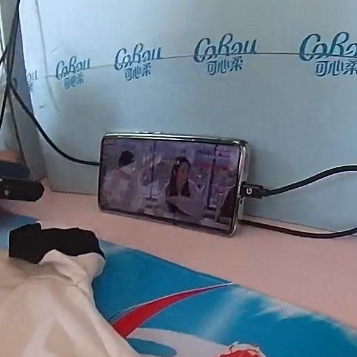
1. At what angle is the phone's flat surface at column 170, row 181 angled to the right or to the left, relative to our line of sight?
to the left by 42°
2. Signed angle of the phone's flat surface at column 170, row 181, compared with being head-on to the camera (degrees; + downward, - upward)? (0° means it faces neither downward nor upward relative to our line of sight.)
2
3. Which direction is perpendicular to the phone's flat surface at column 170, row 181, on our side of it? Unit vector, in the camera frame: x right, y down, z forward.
(-0.65, 0.02, -0.76)
